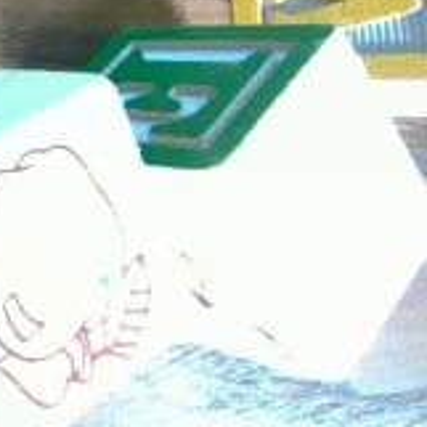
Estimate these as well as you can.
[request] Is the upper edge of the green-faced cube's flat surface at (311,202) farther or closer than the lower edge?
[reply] Closer.
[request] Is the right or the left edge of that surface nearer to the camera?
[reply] Left.
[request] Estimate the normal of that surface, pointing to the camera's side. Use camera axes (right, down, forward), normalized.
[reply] (0.82, 0.12, -0.55)
